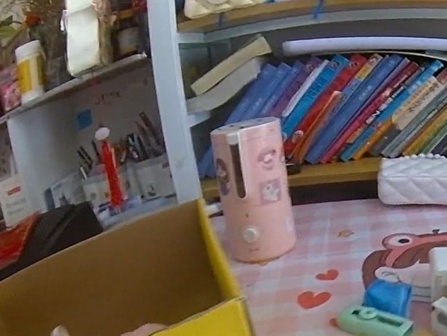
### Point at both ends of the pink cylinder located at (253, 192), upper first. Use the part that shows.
(246, 121) and (263, 263)

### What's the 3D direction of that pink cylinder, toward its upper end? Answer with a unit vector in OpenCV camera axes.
(-0.17, -0.96, -0.23)

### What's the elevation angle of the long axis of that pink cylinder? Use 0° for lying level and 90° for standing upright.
87°

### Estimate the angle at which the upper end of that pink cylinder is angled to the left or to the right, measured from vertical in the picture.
7° left

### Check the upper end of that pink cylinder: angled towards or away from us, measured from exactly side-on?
towards

